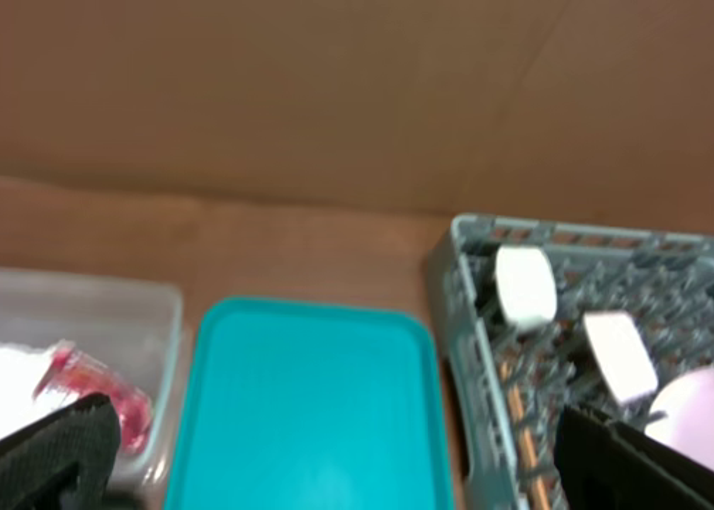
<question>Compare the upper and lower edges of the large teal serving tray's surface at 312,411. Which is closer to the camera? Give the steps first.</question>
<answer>Normal (right, down, forward): (0.22, -0.58, -0.79)
Result: the lower edge</answer>
